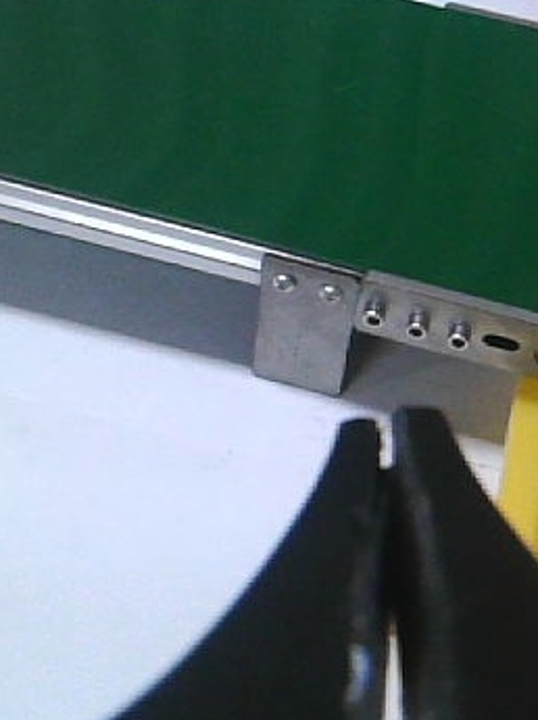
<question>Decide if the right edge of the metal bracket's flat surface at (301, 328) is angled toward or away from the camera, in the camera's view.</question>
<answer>toward the camera</answer>
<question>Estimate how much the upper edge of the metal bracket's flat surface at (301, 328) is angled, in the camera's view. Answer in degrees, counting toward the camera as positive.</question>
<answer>52</answer>
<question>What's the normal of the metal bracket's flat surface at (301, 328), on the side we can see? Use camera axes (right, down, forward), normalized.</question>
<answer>[-0.29, 0.78, -0.56]</answer>
